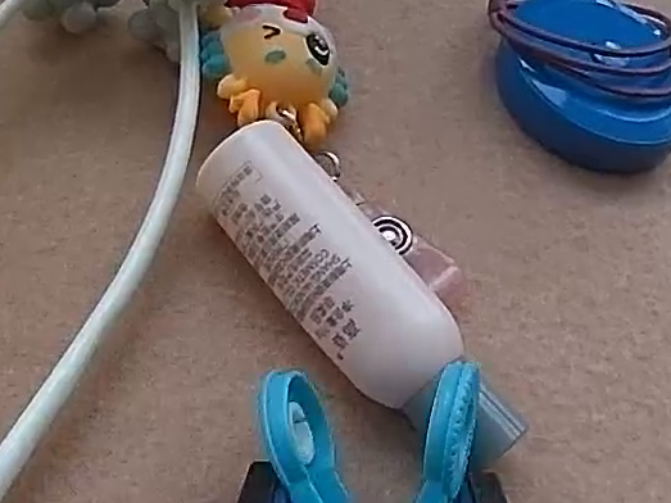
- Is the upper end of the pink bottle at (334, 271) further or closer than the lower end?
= Further.
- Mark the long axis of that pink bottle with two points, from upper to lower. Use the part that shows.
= (224, 140) and (444, 401)
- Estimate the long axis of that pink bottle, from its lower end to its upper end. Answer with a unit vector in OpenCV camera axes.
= x=-0.63, y=-0.74, z=0.24
